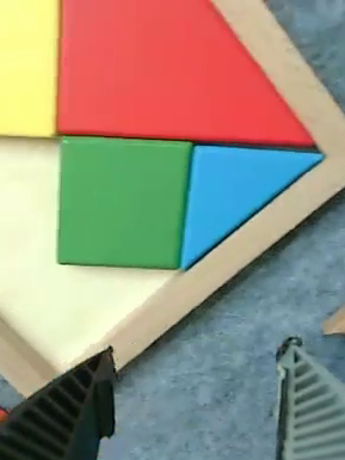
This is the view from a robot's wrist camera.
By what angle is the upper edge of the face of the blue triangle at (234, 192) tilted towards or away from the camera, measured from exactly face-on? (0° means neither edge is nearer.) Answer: Towards the camera by 6 degrees
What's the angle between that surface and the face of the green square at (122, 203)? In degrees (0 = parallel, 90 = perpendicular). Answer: 1 degree
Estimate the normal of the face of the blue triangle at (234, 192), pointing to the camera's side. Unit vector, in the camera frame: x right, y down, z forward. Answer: x=0.00, y=0.18, z=-0.98
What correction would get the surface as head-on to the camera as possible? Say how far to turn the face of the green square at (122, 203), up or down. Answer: Turn it up by 9 degrees
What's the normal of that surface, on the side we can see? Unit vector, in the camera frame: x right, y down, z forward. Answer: x=0.00, y=0.20, z=-0.98
